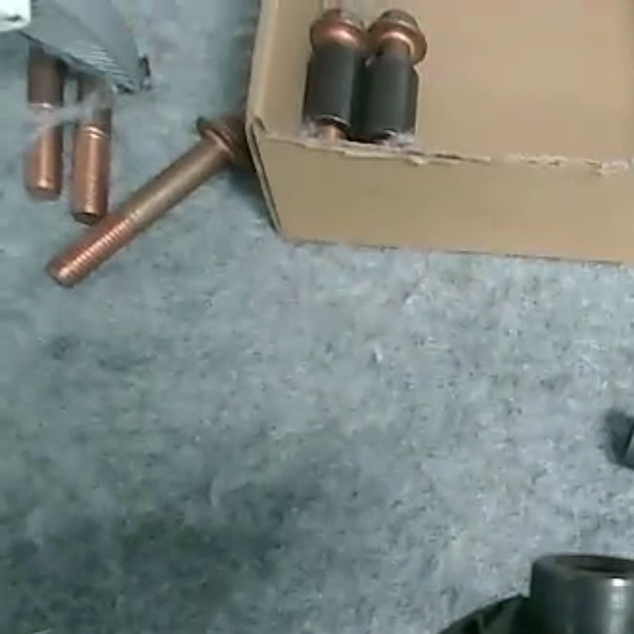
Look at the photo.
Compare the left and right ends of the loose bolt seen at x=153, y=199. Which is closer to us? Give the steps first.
Ends: right x=248, y=123; left x=55, y=279
Axis, left to right (right, down, forward): [0.68, -0.68, 0.26]
Result: left
